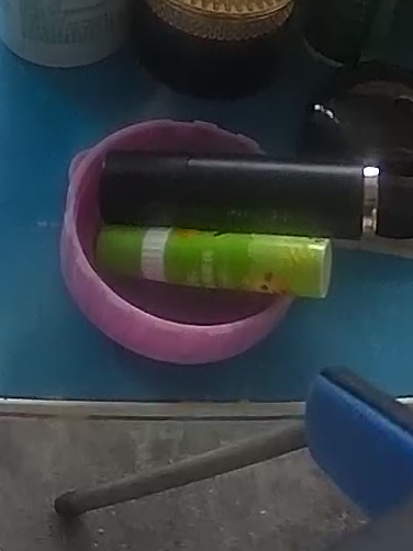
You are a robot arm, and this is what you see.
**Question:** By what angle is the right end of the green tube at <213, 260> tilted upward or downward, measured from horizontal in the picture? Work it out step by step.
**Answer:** Ends: right <331, 272>; left <95, 247>
Result: Downward by 6 degrees.

